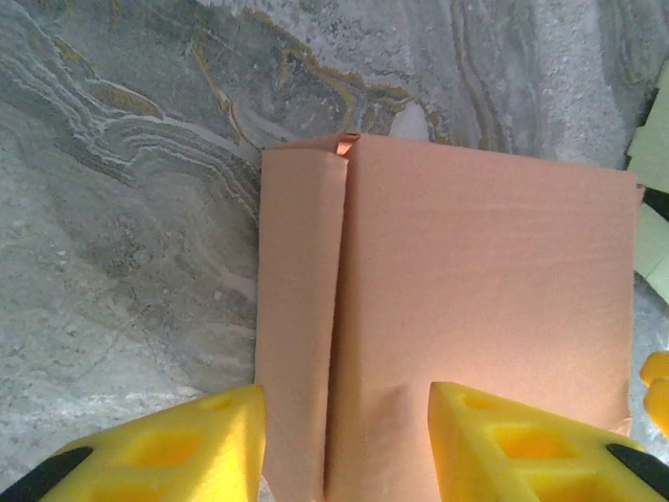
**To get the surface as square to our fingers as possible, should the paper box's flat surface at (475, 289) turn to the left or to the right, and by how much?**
turn it left by 36°

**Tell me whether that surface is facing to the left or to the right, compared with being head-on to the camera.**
right

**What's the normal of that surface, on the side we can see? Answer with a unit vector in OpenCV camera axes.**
[0.54, 0.05, -0.84]

